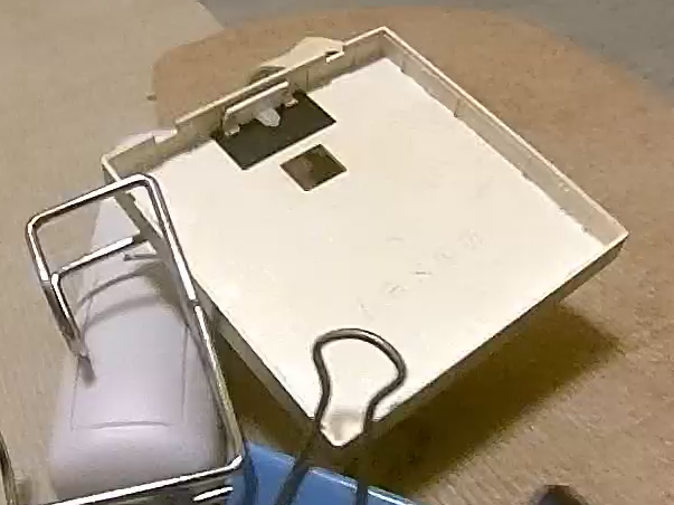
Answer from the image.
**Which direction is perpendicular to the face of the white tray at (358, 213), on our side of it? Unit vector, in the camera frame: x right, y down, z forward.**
(-0.02, -0.63, -0.78)

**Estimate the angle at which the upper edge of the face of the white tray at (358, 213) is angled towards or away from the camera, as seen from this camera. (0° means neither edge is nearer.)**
Away by 41 degrees.

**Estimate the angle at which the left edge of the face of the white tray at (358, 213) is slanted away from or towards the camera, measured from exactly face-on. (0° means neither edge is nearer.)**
0 degrees.

